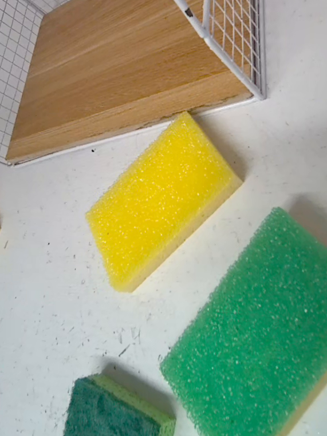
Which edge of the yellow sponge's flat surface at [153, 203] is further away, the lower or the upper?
the upper edge
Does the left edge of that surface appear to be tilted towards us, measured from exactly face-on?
no
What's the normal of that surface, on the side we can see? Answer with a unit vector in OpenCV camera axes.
(-0.57, -0.21, -0.79)
